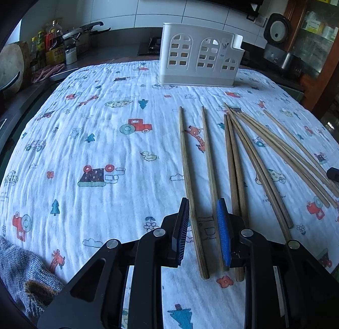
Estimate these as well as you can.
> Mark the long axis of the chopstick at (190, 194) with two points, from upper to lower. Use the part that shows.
(179, 107) and (204, 279)
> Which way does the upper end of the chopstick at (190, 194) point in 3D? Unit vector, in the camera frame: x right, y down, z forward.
x=-0.04, y=-0.79, z=0.62
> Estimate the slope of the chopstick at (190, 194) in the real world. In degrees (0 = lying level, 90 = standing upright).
1 deg
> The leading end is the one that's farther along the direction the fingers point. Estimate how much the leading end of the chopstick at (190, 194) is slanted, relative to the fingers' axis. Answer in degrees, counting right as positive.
-12
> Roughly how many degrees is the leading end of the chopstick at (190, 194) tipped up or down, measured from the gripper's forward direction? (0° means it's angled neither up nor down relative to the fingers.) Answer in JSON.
{"direction": "up", "degrees": 37}
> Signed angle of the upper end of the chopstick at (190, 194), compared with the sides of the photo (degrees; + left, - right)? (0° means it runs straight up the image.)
8
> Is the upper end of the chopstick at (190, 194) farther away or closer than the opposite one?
farther away
